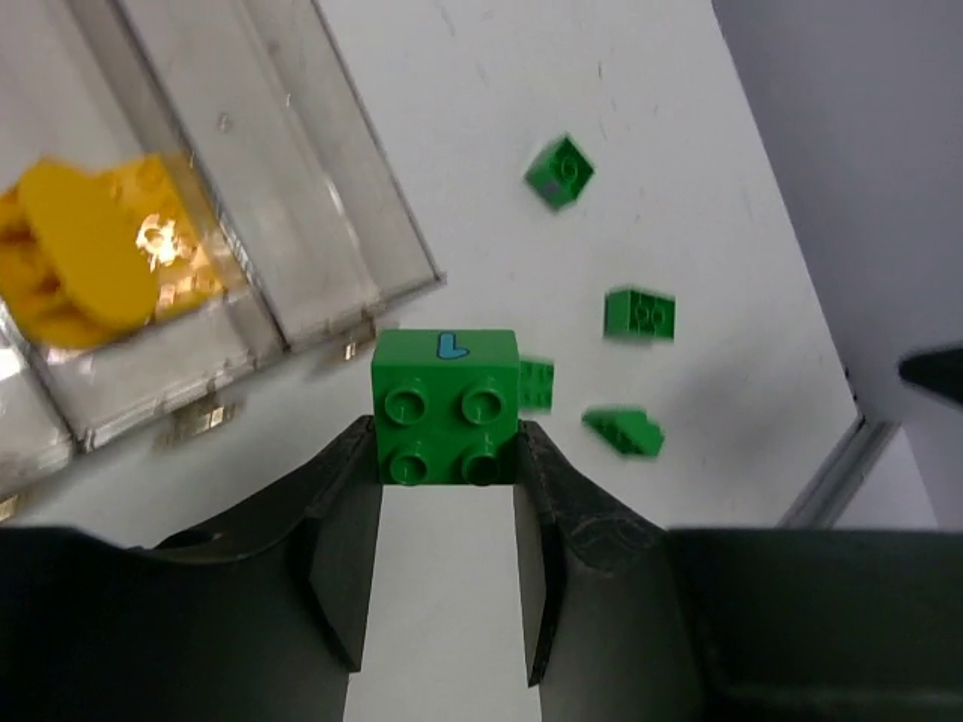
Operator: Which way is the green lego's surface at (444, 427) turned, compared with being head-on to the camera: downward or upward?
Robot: downward
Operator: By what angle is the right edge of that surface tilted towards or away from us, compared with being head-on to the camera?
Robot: 4 deg towards us
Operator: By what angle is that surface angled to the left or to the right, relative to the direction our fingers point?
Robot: 1 deg to the left
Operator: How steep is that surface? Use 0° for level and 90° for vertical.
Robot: 42 deg
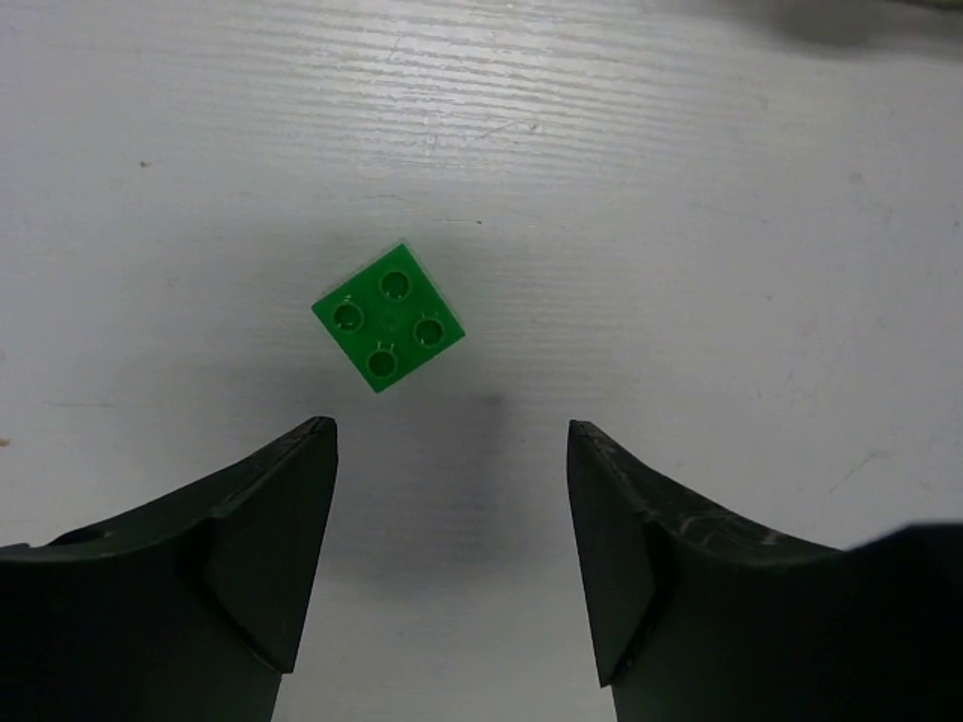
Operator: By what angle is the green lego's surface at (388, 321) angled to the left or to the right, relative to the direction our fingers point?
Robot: 6 deg to the right
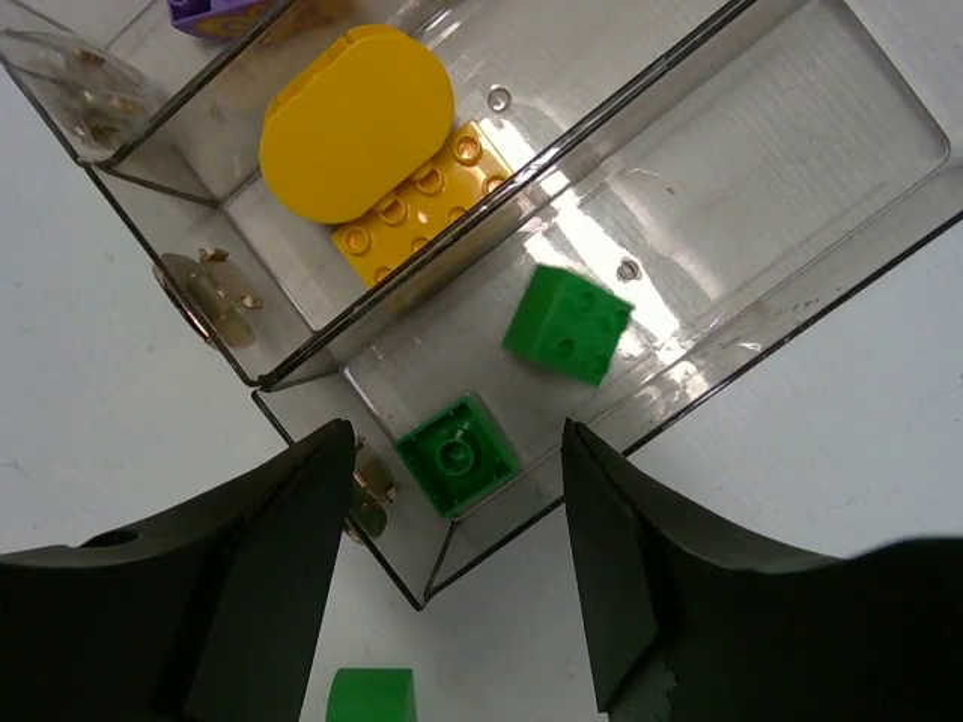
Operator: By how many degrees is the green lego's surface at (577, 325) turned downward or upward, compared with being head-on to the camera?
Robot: 13 deg downward
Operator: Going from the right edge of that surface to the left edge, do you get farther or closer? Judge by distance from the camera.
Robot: closer
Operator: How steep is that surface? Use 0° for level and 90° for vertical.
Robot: 24 deg
